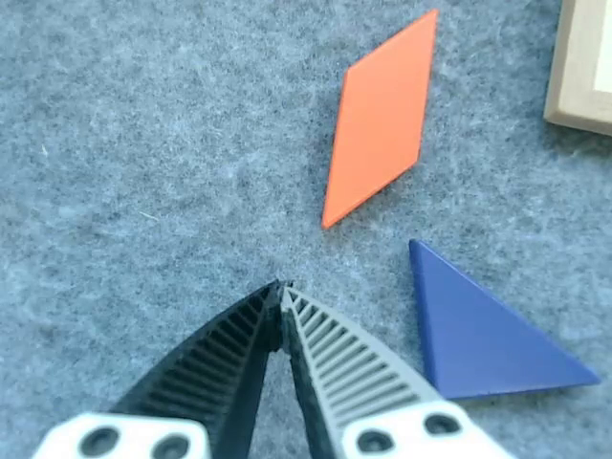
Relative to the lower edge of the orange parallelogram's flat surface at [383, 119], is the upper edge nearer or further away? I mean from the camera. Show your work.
Normal (right, down, forward): [-0.02, -0.08, -1.00]
Result: further away
